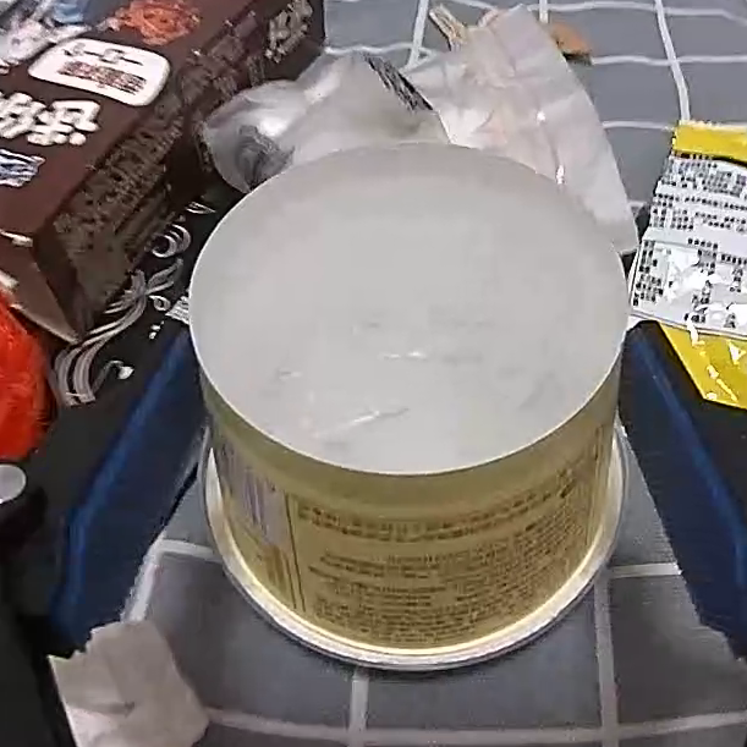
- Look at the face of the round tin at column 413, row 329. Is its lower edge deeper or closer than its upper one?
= Closer
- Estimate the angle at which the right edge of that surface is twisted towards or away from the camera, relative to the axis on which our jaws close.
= 0°
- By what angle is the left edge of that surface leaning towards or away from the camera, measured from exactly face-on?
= 0°
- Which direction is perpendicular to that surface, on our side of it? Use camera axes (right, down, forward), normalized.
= (-0.04, -0.49, -0.87)
